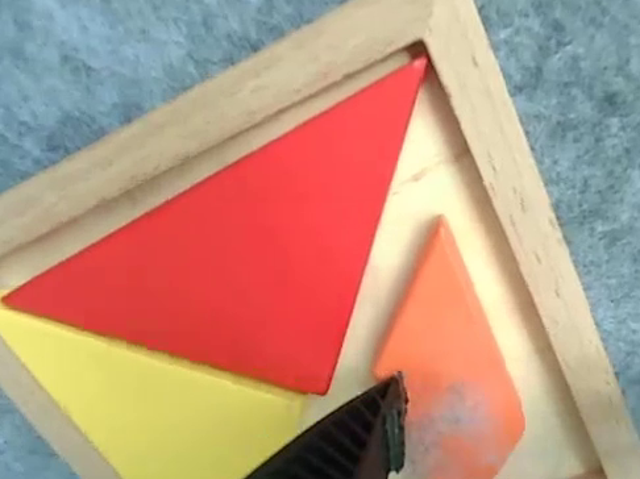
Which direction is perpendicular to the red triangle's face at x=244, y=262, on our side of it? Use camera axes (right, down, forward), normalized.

[-0.14, 0.32, -0.94]

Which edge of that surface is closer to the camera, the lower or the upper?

The upper edge.

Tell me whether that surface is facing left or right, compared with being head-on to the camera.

Left.

